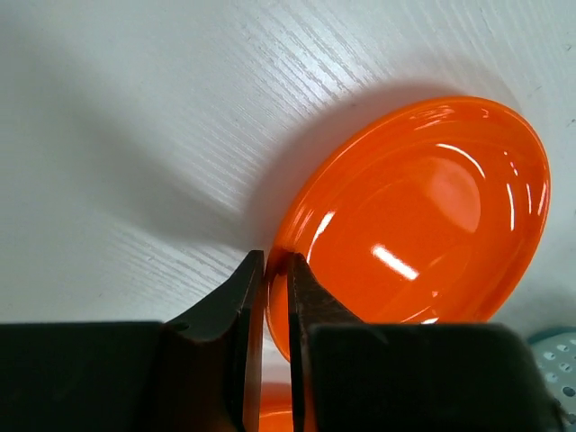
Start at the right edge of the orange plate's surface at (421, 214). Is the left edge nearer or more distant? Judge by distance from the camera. Nearer.
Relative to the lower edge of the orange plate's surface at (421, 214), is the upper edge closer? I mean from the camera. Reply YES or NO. YES
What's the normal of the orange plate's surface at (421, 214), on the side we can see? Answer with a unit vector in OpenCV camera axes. x=0.25, y=0.46, z=-0.85
